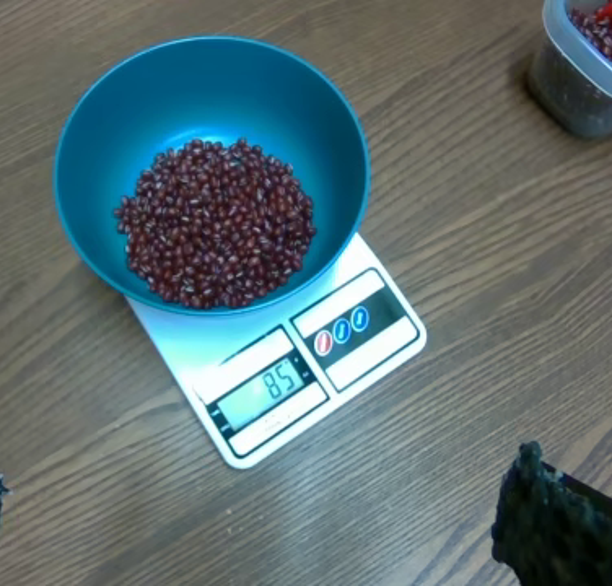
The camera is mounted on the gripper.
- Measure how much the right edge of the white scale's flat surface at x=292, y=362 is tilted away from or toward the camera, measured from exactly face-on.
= Away by 7°.
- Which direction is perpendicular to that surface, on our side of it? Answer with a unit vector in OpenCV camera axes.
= x=0.15, y=-0.23, z=-0.96
